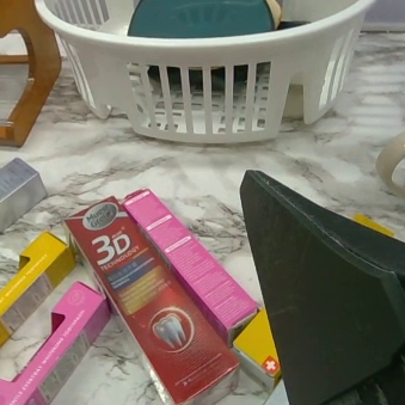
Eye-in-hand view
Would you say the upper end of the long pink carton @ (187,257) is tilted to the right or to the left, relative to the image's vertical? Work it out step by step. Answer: Ends: upper (134,191); lower (245,330)
Result: Left.
